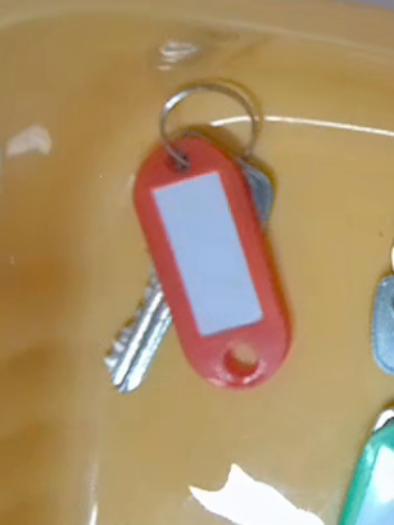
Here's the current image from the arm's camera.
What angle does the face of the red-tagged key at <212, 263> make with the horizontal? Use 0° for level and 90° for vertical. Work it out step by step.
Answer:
Normal (right, down, forward): (-0.33, 0.21, -0.92)
Up: (-0.36, 0.18, -0.91)
Result: 3°
